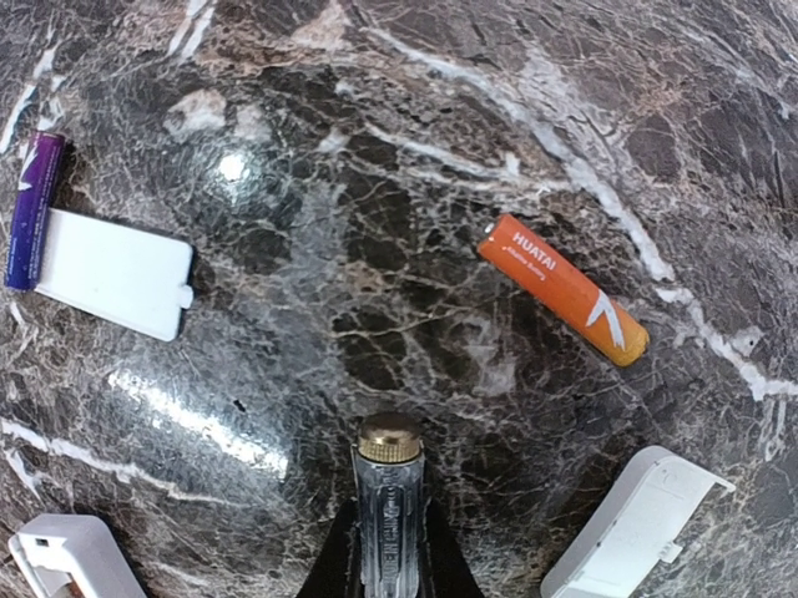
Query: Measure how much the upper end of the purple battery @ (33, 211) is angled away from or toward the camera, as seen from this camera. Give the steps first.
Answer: Ends: upper (51, 133); lower (22, 290)
Axis, lower to upper (right, down, forward): x=0.28, y=-0.95, z=-0.12
Result: toward the camera by 6°
